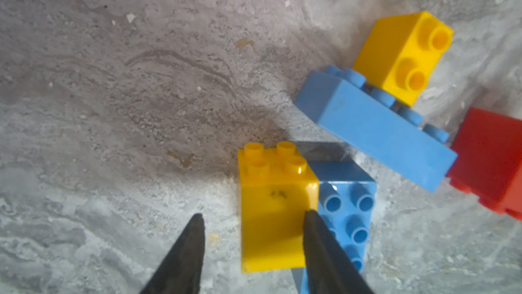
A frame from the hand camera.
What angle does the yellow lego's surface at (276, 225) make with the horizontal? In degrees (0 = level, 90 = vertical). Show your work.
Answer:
Normal (right, down, forward): (0.13, 0.38, -0.92)
Up: (0.14, 0.40, -0.91)
Result: 1 deg
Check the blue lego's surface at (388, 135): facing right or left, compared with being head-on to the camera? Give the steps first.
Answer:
Normal (right, down, forward): (0.14, 0.41, -0.90)
Result: right
